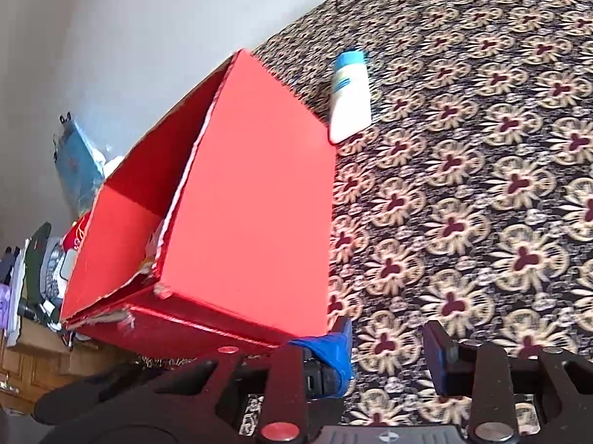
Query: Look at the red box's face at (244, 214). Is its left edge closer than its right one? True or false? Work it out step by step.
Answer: Normal (right, down, forward): (0.74, -0.28, -0.62)
Result: true
